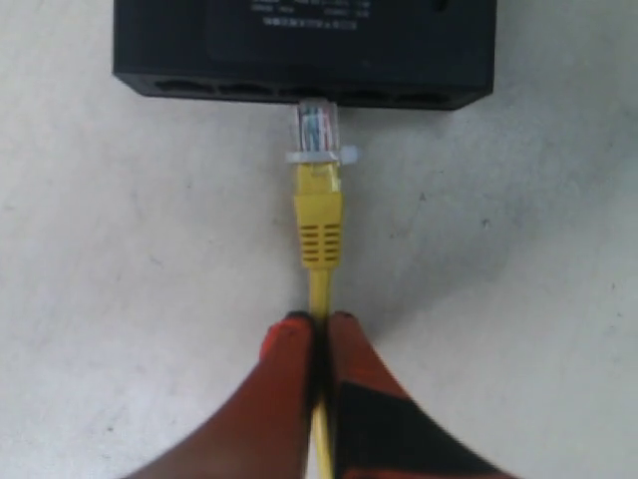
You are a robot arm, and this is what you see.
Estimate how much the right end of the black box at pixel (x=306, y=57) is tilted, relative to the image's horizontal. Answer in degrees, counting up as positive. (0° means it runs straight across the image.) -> -1
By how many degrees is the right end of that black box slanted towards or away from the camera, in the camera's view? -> 3° away from the camera
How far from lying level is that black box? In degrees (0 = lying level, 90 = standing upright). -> 0°
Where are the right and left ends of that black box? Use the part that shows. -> (x=496, y=60) and (x=111, y=51)
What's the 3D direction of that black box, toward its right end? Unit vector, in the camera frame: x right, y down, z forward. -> [1.00, 0.00, 0.07]
